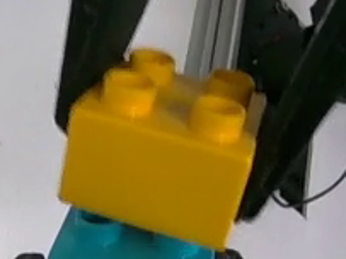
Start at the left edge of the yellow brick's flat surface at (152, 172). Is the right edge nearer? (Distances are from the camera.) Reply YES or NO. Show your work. Normal (right, down, forward): (-0.18, 0.38, -0.91)
Result: YES
